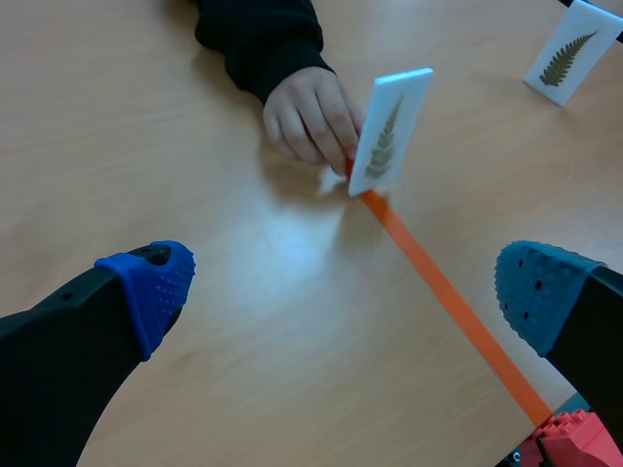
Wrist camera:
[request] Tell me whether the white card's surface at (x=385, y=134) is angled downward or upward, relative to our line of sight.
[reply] down
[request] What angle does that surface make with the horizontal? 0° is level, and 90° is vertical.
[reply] 83 deg
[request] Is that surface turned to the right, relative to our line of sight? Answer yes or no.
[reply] yes
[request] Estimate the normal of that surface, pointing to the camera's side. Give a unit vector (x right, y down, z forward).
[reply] x=0.48, y=0.72, z=-0.50
